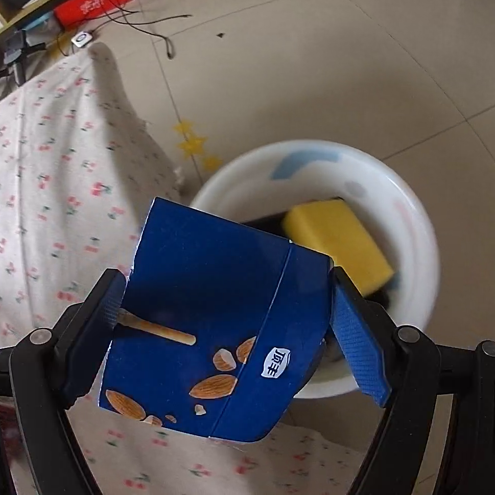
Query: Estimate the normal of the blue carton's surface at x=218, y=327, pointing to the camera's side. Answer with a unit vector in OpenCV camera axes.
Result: x=0.14, y=0.04, z=-0.99
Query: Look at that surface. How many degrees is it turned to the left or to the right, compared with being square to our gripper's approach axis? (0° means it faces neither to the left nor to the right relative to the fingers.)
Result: 4 degrees right.
